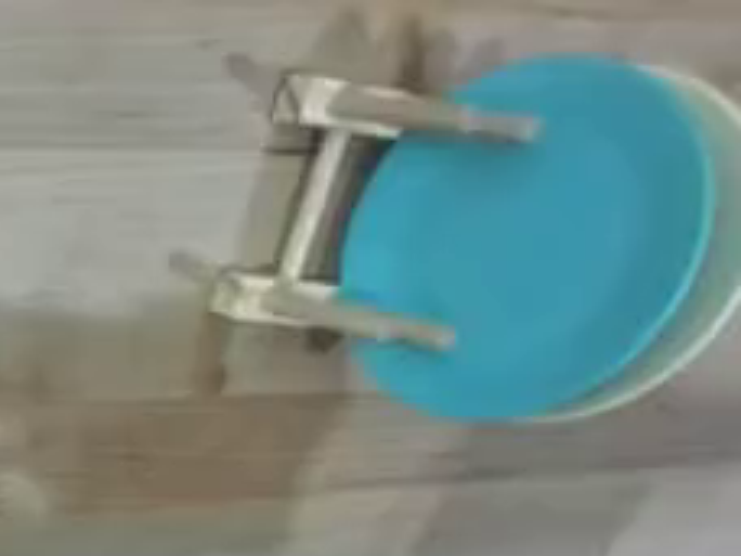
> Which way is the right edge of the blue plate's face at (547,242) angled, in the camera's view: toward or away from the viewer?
Toward the viewer
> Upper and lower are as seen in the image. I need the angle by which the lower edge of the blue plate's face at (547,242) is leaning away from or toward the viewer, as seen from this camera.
10 deg toward the viewer
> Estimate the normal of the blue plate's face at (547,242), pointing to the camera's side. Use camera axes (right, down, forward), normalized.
[-0.55, -0.14, -0.83]
